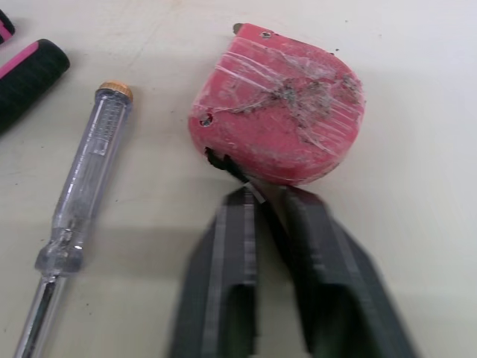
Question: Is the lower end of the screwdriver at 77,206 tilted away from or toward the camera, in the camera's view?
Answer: toward the camera

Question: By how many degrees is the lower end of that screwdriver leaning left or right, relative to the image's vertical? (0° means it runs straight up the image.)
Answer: 20 degrees left

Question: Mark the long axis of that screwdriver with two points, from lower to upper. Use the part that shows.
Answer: 23,357 and 121,82

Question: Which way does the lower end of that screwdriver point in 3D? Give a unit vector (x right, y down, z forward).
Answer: x=-0.13, y=0.92, z=-0.38

